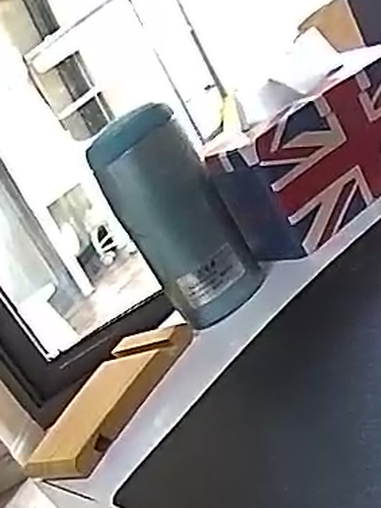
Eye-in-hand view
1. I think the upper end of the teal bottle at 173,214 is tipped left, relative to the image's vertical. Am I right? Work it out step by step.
Ends: upper 117,117; lower 233,310
Result: yep
